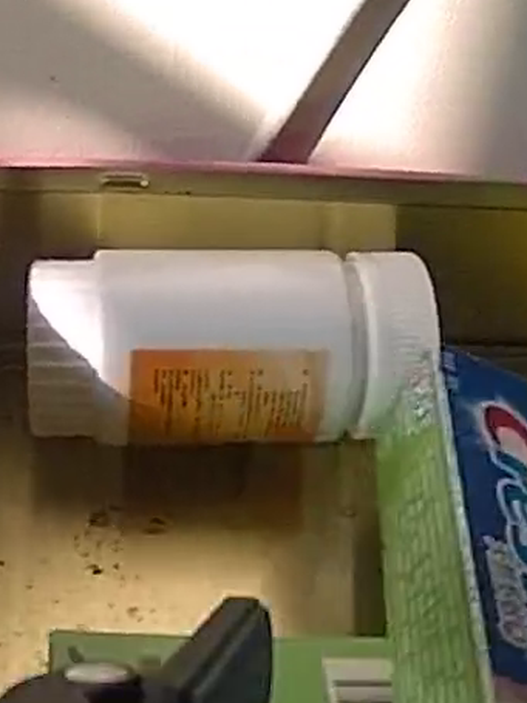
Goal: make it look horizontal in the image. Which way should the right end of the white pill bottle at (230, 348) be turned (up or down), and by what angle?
Turn it down by 4 degrees
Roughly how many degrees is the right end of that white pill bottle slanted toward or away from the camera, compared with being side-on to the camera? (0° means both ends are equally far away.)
Away from the camera by 7 degrees
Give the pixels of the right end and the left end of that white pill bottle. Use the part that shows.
(439, 334) and (22, 363)
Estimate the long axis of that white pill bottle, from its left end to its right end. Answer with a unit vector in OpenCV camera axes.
x=0.99, y=-0.07, z=0.14
